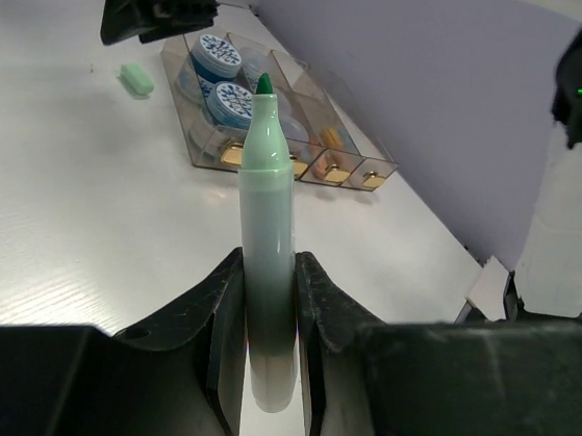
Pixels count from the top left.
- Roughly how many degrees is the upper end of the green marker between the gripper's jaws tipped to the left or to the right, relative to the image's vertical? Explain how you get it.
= Ends: upper [261, 74]; lower [273, 411]
Result: Left by 2°.
